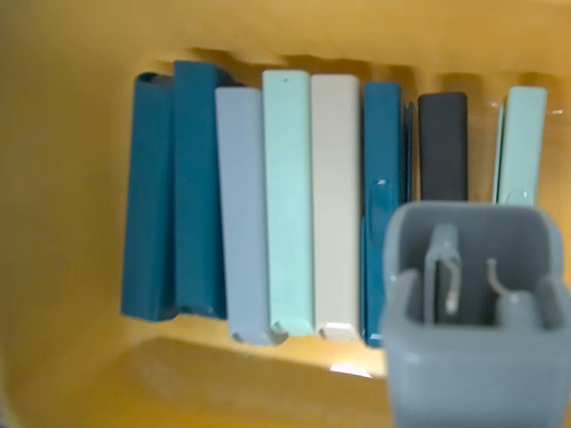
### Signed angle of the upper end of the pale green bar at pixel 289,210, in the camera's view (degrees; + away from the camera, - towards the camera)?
3

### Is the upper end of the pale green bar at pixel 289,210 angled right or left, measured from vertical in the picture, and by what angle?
Left by 2 deg

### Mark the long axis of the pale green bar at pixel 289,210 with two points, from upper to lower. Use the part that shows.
285,67 and 293,336

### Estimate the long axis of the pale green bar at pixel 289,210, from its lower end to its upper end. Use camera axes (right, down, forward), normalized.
[0.02, -1.00, 0.04]

